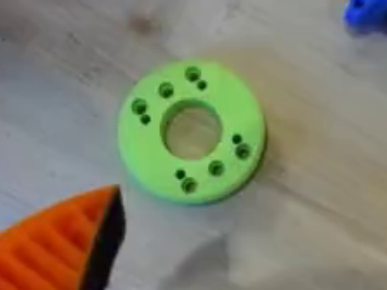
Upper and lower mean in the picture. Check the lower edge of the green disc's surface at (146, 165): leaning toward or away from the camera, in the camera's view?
Toward the camera

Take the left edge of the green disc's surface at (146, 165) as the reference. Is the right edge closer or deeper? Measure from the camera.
Closer

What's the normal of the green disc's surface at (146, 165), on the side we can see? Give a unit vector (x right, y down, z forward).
(-0.09, -0.18, -0.98)

